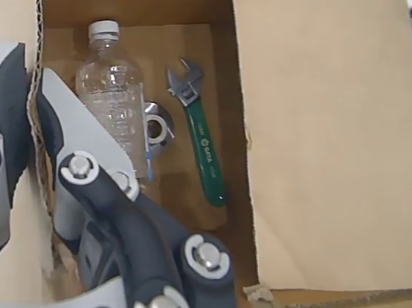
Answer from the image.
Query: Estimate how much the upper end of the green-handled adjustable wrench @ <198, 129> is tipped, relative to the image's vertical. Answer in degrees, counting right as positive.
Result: -15
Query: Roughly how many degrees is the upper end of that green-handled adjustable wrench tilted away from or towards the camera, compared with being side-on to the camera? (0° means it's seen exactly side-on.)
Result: towards by 4 degrees
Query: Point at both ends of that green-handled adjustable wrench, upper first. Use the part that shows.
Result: <179, 59> and <218, 206>
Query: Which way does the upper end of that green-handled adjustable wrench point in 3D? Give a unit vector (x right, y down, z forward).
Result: x=-0.20, y=-0.97, z=-0.13
